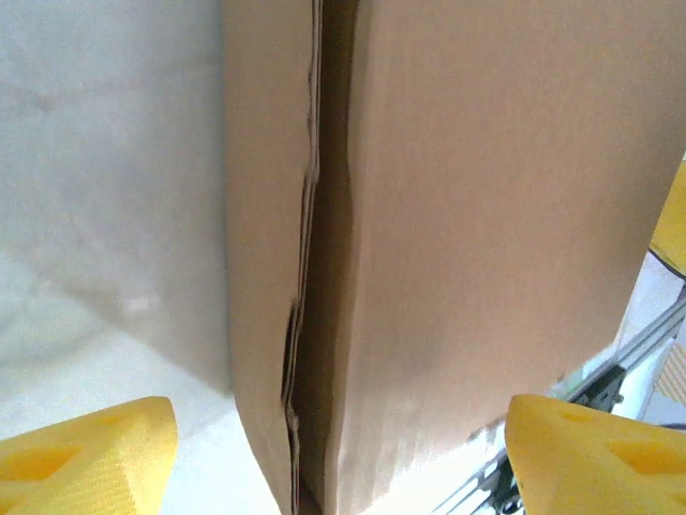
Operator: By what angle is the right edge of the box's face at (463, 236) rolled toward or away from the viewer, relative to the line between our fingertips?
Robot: 36 deg away from the viewer
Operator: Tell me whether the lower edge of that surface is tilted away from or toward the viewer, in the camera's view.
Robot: Away from the viewer
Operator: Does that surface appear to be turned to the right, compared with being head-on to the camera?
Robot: Yes
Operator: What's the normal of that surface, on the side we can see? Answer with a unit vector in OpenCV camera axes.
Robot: (0.60, 0.32, -0.73)
